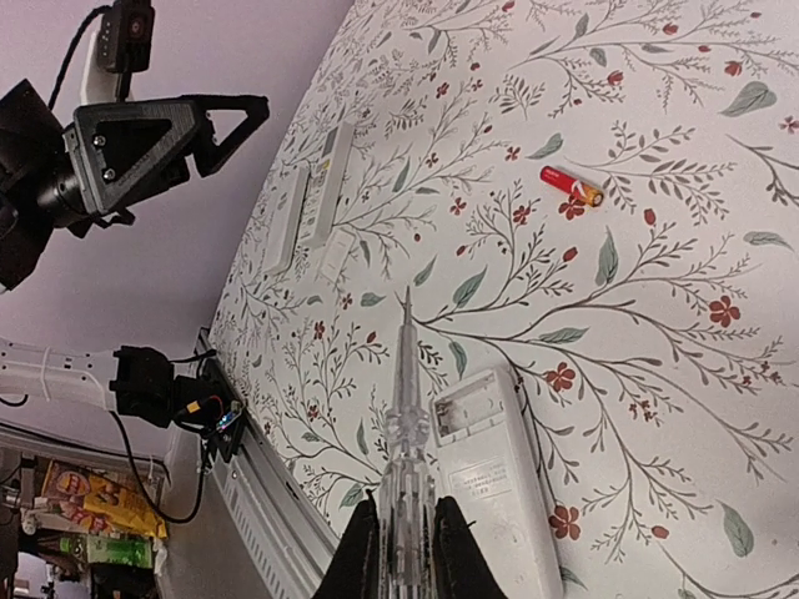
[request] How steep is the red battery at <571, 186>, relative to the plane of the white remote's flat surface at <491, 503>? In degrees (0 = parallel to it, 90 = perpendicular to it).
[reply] 1°
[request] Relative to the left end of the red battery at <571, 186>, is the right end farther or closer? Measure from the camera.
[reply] closer
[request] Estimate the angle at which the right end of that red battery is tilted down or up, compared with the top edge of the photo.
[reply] 28° down
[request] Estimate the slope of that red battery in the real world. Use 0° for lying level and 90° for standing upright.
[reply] 1°
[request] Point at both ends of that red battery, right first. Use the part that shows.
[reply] <601, 202> and <541, 170>
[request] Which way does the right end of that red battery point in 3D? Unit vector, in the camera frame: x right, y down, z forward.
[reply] (0.44, 0.54, -0.72)
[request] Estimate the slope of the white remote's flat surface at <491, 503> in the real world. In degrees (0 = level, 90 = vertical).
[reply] 1°
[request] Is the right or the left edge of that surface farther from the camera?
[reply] the left edge
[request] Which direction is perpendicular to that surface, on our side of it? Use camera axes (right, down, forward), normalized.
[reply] (-0.74, -0.26, -0.62)
